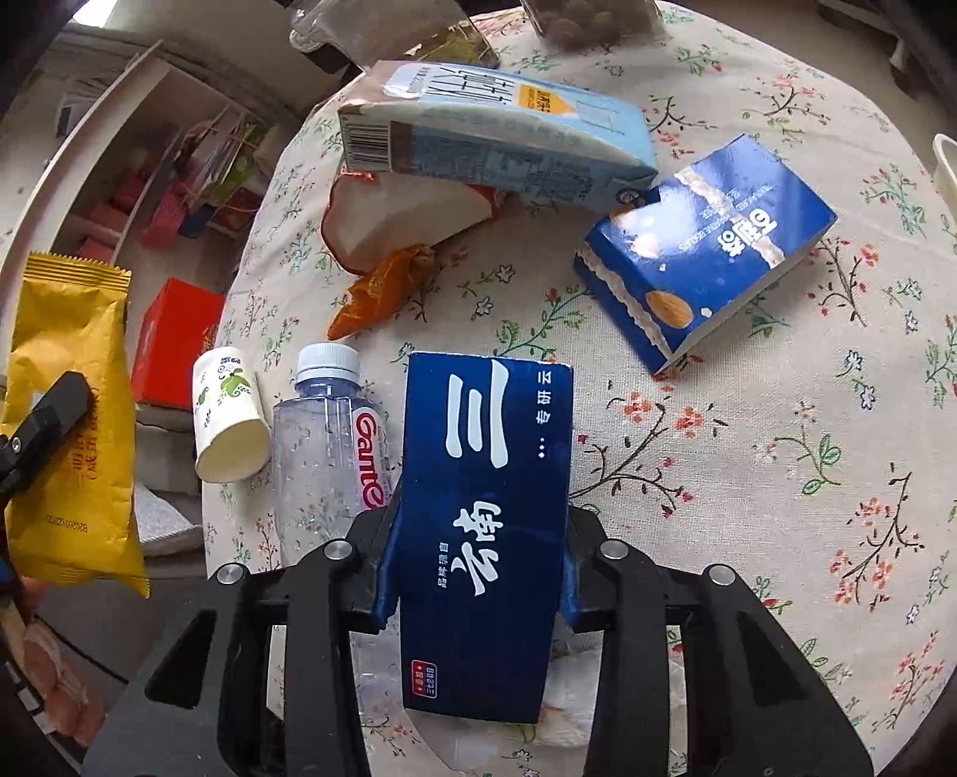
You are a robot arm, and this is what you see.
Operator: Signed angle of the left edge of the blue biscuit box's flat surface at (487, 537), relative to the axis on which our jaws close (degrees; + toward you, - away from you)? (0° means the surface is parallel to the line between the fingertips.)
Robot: -6
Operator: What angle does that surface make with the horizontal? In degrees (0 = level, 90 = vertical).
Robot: 23 degrees
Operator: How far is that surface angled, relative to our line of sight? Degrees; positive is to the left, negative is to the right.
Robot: 5
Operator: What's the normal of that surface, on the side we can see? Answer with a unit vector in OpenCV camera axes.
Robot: [-0.11, -0.08, -0.99]
